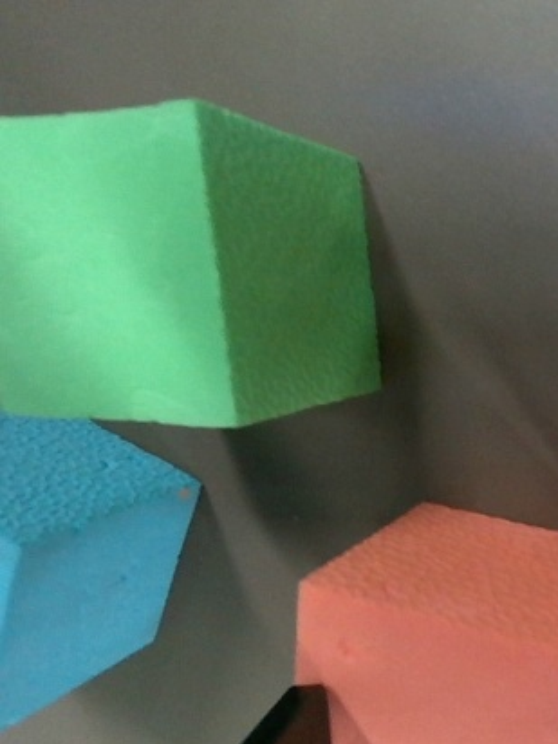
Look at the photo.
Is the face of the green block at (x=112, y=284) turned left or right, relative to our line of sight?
left

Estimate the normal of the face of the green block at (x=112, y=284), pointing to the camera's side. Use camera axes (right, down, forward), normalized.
x=-0.56, y=0.13, z=-0.82

